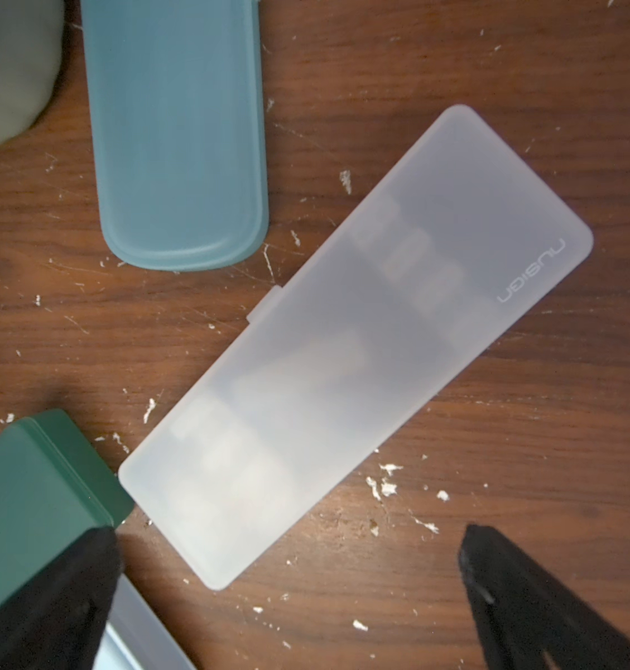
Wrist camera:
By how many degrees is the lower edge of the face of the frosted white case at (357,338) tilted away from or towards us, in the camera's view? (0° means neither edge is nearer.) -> away from us by 4°
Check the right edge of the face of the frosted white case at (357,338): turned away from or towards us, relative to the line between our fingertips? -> towards us
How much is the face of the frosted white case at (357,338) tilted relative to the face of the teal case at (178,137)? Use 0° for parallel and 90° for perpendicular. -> 3°
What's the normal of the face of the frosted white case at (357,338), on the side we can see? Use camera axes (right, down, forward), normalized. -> (-0.06, 0.07, -1.00)
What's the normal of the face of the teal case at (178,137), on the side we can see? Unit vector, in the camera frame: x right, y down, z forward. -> (-0.01, 0.08, -1.00)
